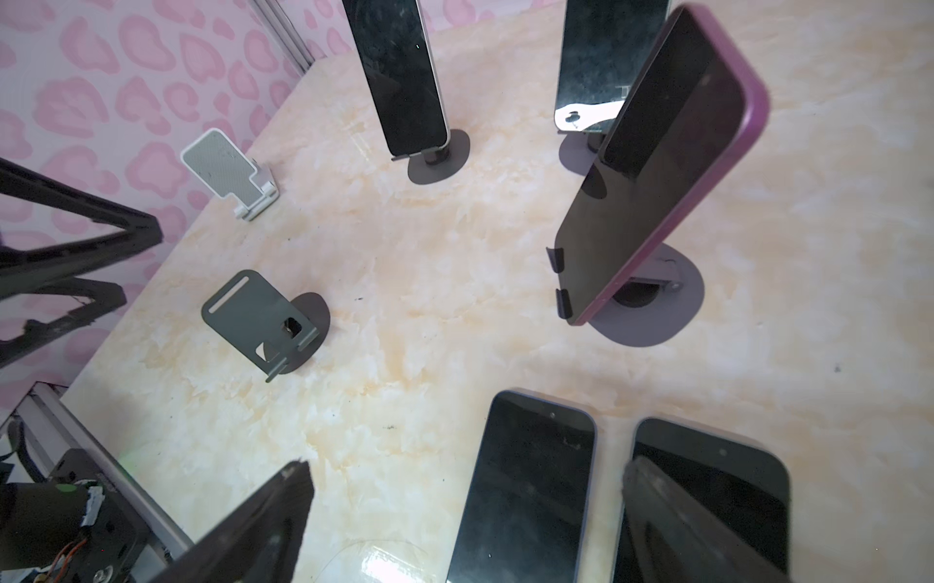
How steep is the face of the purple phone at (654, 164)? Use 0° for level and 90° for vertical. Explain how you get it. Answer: Normal (right, down, forward): (-0.99, -0.05, -0.10)
Up: (-0.34, -0.47, -0.81)
Result: 64 deg
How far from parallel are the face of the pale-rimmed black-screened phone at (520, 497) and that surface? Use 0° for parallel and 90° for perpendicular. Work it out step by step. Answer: Normal (right, down, forward): (-0.35, -0.46, -0.82)
Other normal: (-0.99, -0.05, -0.10)
Result: 63 deg
